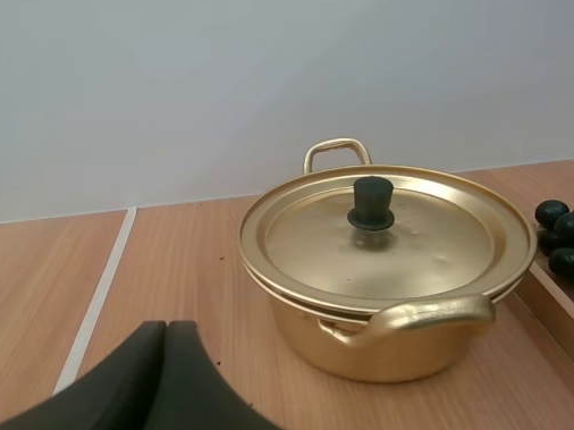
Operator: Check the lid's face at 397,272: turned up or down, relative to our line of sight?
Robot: up
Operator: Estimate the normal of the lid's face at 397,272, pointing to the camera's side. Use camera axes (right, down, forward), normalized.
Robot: x=-0.09, y=-0.87, z=-0.48
